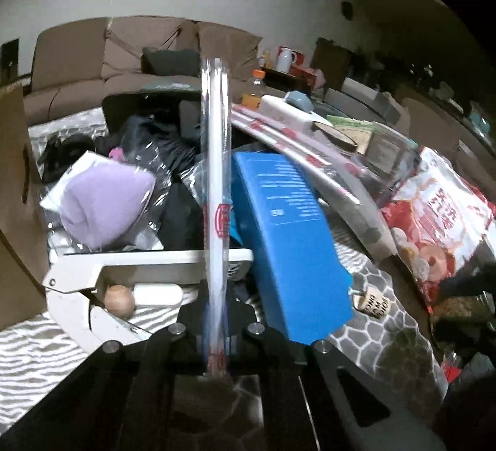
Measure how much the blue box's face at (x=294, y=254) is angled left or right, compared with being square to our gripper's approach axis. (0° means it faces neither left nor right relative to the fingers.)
20 degrees right

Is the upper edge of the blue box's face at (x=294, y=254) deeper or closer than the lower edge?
deeper

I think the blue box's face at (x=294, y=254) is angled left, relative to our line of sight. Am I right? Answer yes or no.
no

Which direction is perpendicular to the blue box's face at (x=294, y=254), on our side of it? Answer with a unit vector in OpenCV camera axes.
x=0.42, y=-0.36, z=-0.83

